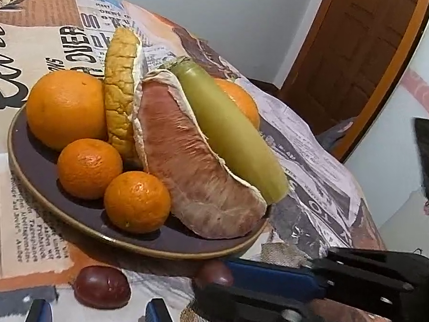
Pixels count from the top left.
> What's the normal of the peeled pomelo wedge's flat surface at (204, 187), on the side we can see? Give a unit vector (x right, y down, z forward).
[0.20, 0.20, -0.96]
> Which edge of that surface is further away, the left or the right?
right
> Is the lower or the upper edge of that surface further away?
lower
